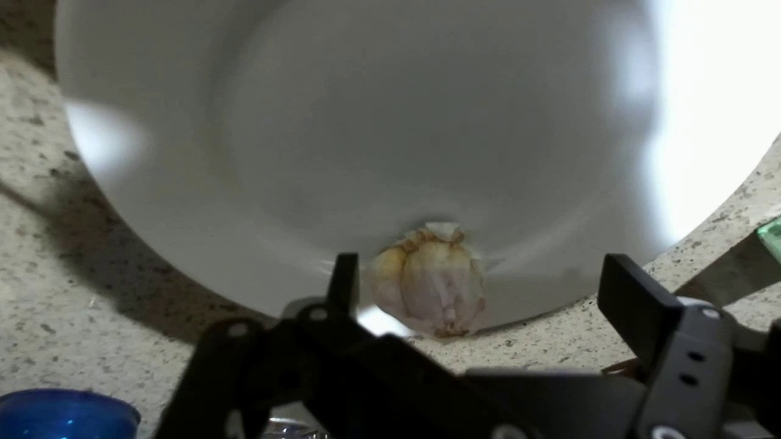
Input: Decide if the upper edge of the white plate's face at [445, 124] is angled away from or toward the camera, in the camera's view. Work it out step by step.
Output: Normal (right, down, forward): (0.06, 0.74, -0.67)
Result: toward
